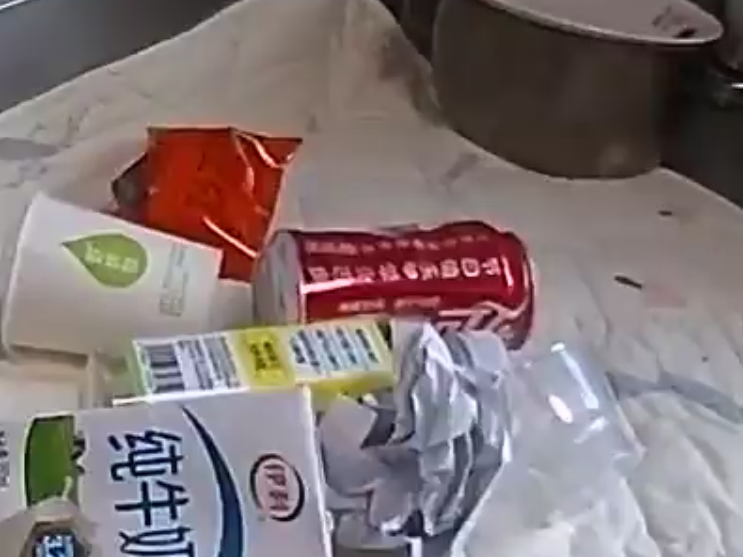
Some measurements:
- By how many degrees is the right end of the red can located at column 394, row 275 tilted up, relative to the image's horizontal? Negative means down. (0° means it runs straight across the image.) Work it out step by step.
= Ends: right column 534, row 274; left column 253, row 276
Result: 0
